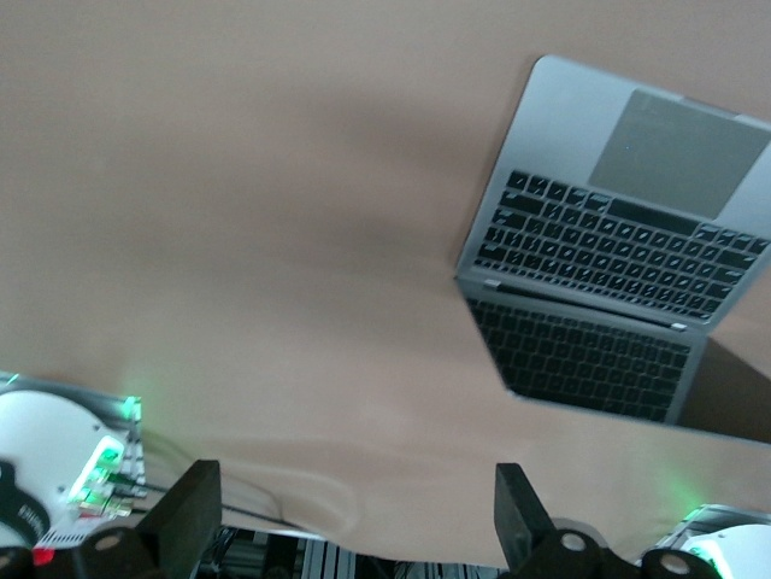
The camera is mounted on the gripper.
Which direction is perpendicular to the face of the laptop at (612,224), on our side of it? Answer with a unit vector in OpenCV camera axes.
[-0.02, 0.54, -0.84]

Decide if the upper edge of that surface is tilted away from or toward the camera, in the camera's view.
toward

